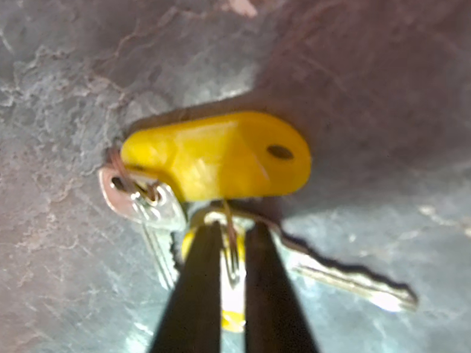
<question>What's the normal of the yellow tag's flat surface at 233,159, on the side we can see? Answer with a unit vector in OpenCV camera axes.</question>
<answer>(-0.28, 0.73, -0.63)</answer>
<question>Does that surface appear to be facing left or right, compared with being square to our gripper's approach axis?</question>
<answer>Left.</answer>
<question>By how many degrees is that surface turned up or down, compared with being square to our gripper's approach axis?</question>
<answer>3° down.</answer>
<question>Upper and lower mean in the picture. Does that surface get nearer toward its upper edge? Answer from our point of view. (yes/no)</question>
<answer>Yes.</answer>
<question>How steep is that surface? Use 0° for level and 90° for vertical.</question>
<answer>1°.</answer>
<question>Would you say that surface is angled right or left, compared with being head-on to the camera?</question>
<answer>Left.</answer>
